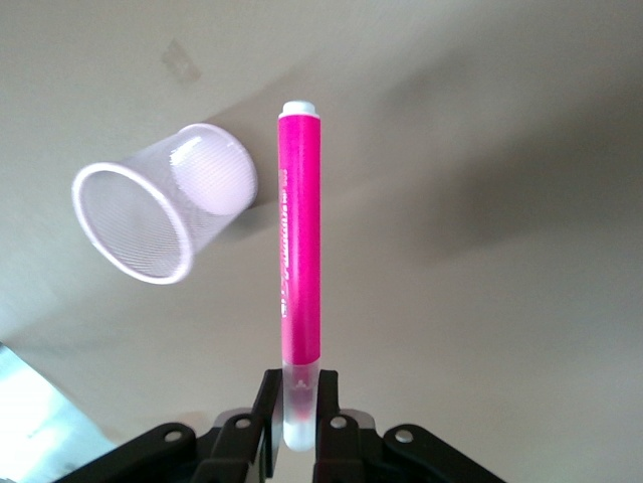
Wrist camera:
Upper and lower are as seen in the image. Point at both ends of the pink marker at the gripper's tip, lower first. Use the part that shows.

(x=302, y=450) and (x=296, y=101)

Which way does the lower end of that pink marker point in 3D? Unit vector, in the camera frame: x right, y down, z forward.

(0.00, 0.97, 0.23)

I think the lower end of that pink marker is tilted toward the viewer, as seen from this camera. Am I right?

no

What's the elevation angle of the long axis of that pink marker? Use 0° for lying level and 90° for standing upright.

19 degrees

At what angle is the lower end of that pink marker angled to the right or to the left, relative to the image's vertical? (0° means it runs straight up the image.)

1 degree right

